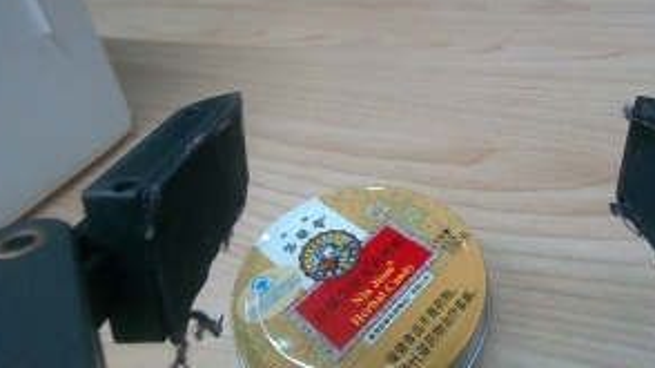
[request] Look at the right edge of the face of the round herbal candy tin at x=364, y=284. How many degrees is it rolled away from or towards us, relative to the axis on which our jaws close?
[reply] towards by 7 degrees
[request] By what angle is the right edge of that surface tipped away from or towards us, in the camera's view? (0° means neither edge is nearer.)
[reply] towards by 11 degrees
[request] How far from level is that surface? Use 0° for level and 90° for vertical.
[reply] 1 degree
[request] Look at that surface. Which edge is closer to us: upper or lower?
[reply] lower
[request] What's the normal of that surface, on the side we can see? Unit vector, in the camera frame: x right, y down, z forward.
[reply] x=-0.19, y=-0.73, z=-0.65
